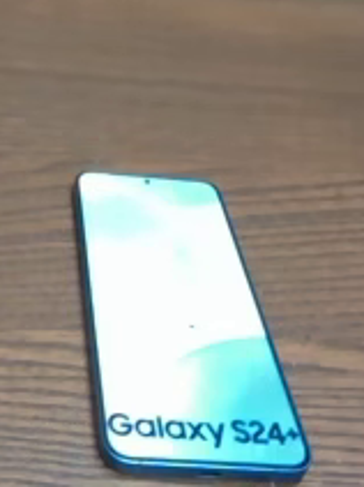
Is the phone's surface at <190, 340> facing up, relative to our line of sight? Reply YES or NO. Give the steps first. Normal (right, down, forward): x=0.23, y=-0.72, z=-0.65
Result: YES
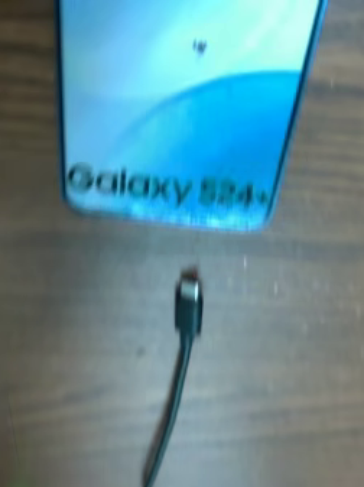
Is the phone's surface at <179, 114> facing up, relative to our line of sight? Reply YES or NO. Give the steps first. Normal (right, down, forward): x=0.00, y=0.54, z=-0.84
Result: NO
